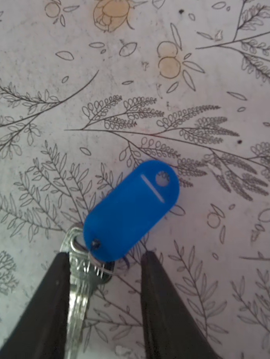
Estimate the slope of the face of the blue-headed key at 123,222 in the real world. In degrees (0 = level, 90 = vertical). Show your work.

Normal (right, down, forward): x=0.08, y=0.10, z=-0.99
Up: x=0.06, y=0.08, z=-1.00
Result: 2 deg

